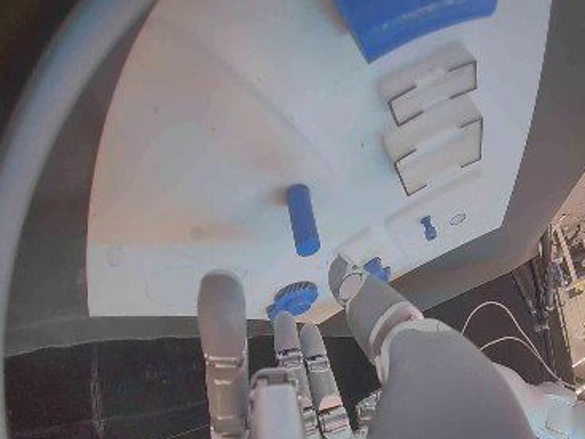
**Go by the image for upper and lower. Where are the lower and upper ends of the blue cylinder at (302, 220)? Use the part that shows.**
(310, 255) and (295, 184)

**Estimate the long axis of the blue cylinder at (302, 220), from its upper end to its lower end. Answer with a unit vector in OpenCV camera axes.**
(0.18, 0.73, -0.65)

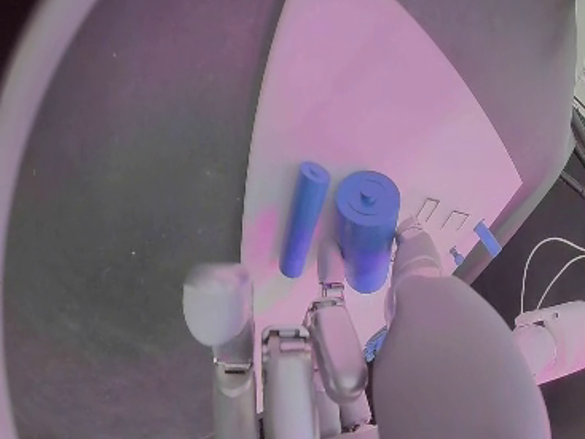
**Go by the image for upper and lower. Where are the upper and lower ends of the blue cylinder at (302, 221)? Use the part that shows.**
(319, 165) and (288, 277)

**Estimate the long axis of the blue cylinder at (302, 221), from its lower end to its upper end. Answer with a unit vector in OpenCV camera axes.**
(0.24, -0.78, -0.58)

